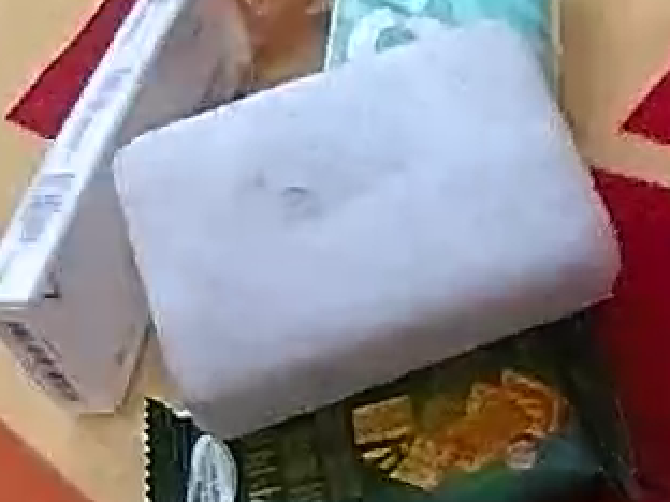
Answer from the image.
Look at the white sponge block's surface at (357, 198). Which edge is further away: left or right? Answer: the left edge
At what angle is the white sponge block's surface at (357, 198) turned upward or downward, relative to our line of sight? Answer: upward by 11°
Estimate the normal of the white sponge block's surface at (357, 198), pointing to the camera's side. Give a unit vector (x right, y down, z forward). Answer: x=-0.35, y=-0.15, z=-0.92
